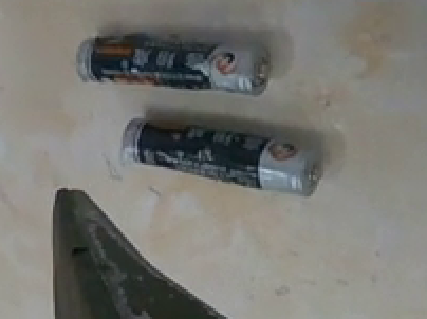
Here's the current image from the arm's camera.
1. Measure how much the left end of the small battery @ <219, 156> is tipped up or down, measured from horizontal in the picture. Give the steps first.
Ends: left <122, 139>; right <320, 173>
Result: up by 10°
